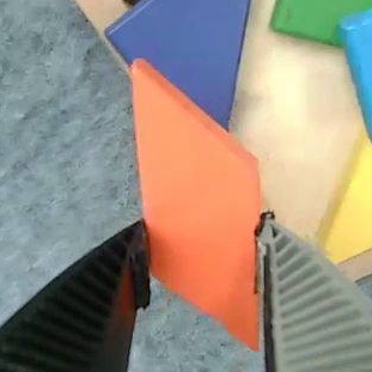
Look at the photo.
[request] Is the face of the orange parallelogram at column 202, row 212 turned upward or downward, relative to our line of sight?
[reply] down
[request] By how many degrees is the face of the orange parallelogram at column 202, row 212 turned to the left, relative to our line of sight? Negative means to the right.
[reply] 17
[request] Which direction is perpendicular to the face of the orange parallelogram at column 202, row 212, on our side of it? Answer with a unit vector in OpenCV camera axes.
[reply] [-0.28, 0.43, -0.86]
